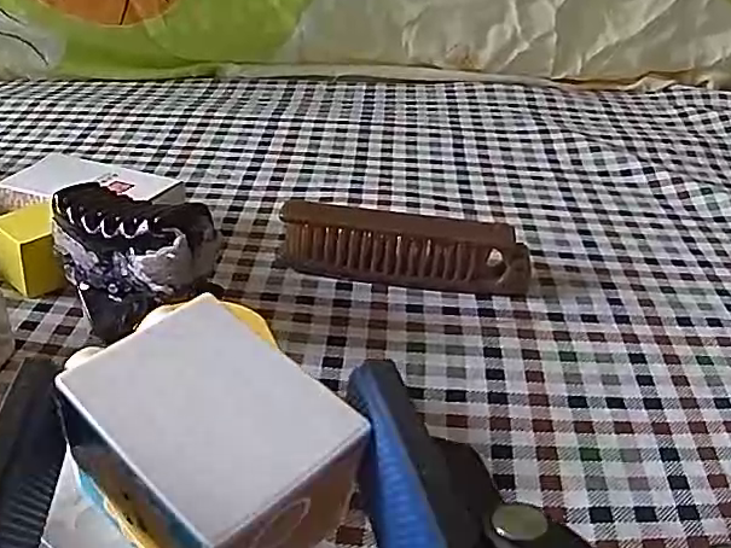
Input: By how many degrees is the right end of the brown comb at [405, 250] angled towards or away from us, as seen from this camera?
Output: 2° towards us
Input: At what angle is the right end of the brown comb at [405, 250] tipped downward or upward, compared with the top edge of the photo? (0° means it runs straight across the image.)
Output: 7° downward
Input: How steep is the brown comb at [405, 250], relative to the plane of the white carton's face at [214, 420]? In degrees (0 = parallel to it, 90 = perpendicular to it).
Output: 6°
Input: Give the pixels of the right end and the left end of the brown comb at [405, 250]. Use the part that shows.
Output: [531, 265] and [278, 234]
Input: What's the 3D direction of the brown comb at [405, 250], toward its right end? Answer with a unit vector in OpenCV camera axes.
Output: x=0.99, y=0.13, z=-0.08
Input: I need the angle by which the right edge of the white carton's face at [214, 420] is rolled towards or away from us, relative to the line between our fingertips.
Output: 1° away from us
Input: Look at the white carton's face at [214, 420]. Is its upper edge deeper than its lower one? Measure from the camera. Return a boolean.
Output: true
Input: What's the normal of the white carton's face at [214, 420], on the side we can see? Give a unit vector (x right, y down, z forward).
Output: x=0.16, y=-0.72, z=-0.68
